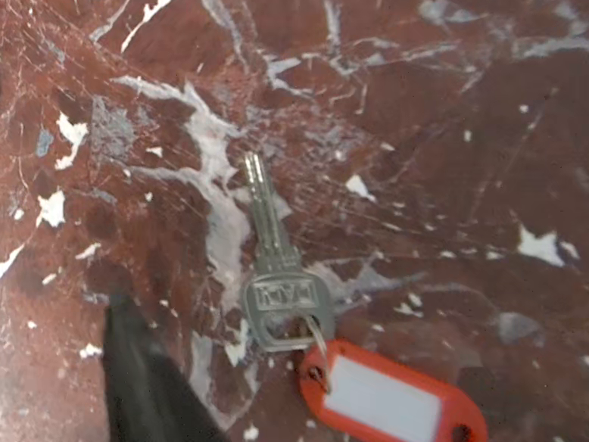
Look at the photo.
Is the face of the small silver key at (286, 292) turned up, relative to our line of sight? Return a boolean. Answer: false
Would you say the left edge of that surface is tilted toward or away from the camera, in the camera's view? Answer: toward
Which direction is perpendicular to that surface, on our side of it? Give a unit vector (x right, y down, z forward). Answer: [0.37, 0.13, -0.92]
